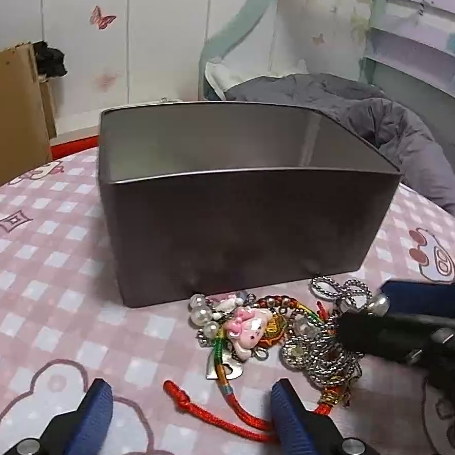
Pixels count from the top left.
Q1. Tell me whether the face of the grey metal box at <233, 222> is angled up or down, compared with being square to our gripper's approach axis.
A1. down

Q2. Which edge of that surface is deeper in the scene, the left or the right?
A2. the right edge

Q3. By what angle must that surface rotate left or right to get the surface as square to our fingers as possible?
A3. turn it left by 16°

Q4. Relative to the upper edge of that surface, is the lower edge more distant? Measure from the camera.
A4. yes

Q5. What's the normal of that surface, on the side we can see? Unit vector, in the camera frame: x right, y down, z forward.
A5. x=0.31, y=0.60, z=-0.74

